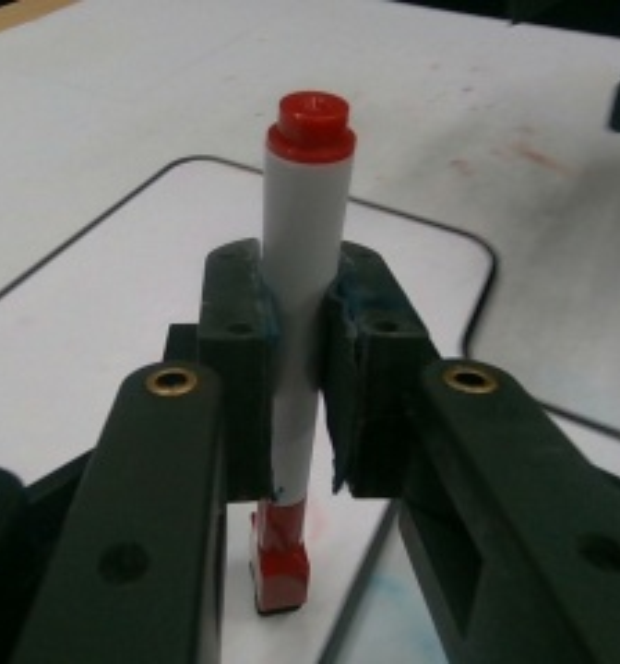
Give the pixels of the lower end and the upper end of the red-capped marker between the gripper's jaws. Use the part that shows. (276,614) and (314,92)
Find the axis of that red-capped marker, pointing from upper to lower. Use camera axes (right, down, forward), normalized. [-0.07, 0.88, 0.46]
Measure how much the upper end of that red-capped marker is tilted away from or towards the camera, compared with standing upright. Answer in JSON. {"direction": "away", "degrees": 16}
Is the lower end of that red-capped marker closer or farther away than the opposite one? farther away
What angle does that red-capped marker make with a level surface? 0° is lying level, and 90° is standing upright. 74°
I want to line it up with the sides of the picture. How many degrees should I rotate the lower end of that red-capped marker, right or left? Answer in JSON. {"turn": "right", "degrees": 4}
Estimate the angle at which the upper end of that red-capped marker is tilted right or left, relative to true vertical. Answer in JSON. {"direction": "left", "degrees": 2}
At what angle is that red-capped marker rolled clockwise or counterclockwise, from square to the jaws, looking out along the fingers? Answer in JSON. {"direction": "clockwise", "degrees": 2}
